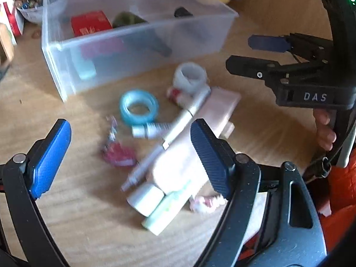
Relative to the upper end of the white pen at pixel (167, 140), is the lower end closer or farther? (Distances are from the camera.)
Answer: Closer
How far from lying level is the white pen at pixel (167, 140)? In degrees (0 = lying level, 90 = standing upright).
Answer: 10 degrees
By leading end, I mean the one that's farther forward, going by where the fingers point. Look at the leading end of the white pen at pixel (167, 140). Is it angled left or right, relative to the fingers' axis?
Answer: Right
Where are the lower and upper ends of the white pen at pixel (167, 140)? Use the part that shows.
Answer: (121, 190) and (208, 86)
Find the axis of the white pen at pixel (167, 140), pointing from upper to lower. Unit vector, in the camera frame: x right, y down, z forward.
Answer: (-0.59, 0.75, -0.32)
